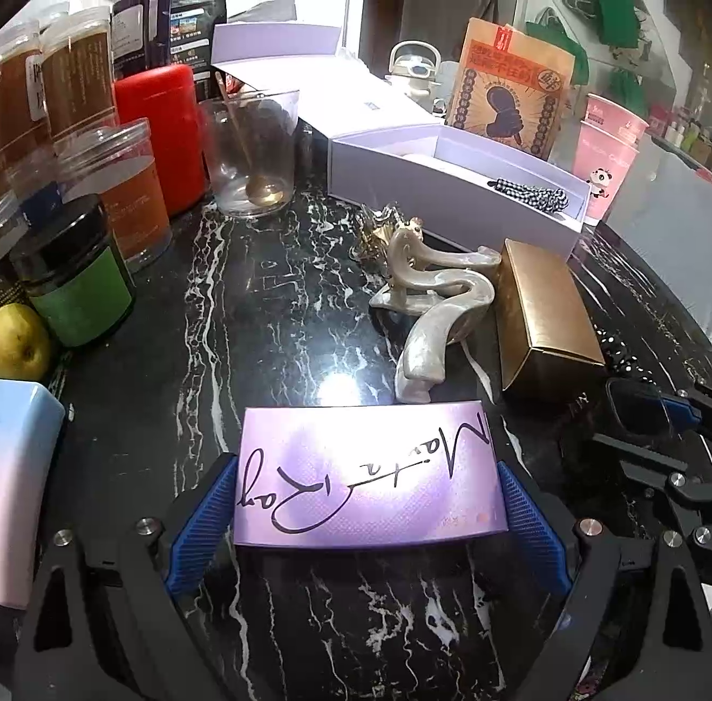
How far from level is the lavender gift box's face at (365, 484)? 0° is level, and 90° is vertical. 4°
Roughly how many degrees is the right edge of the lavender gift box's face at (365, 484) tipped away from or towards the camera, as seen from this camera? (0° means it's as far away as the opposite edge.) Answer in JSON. {"direction": "away", "degrees": 2}
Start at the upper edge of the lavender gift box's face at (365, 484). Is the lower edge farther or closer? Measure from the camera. closer
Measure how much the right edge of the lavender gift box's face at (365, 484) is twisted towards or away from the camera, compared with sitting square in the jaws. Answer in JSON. {"direction": "away", "degrees": 1}
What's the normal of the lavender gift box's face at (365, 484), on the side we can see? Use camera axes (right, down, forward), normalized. (0.01, -0.60, -0.80)
